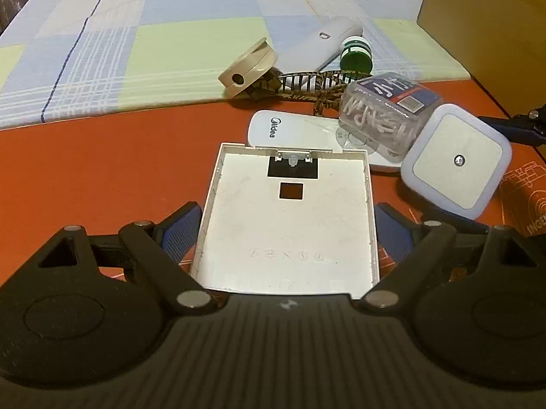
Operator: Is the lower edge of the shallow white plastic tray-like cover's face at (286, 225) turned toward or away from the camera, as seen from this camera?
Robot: toward
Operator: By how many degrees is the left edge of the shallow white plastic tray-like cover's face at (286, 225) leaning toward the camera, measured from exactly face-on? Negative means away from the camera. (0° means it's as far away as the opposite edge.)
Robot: -3
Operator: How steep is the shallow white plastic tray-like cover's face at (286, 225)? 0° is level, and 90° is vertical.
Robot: 9 deg
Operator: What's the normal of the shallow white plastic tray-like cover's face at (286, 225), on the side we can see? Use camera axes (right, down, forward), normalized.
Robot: x=-0.07, y=-0.52, z=-0.85
